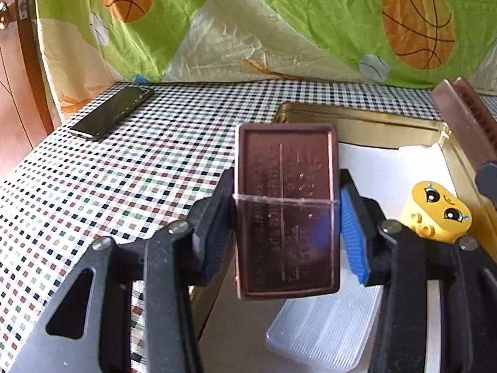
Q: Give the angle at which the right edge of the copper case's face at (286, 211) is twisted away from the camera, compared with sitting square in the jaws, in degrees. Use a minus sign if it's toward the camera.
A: 5
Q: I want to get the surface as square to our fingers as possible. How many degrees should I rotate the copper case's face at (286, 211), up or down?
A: Turn it 33 degrees down.
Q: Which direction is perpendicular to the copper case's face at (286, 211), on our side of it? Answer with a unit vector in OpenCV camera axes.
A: x=-0.03, y=-0.02, z=-1.00
